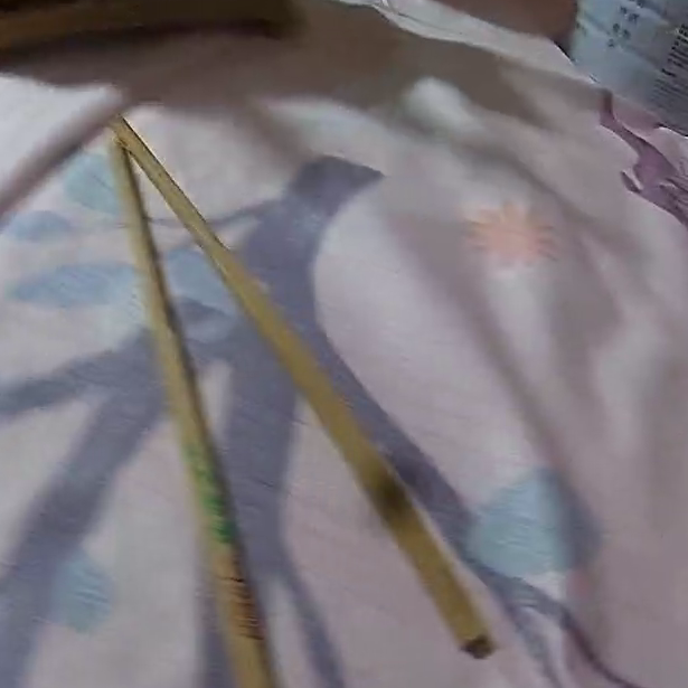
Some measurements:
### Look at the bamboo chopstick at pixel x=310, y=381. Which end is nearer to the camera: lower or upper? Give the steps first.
Ends: lower x=485, y=656; upper x=114, y=122
Axis, upper to lower (right, down, forward): (0.52, 0.71, -0.48)
Result: Lower

